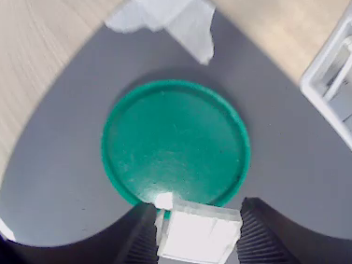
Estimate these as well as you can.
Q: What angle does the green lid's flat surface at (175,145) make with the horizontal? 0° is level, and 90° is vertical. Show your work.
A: Normal (right, down, forward): (0.00, 0.12, -0.99)
Up: (0.00, 0.11, -0.99)
Result: 1°.
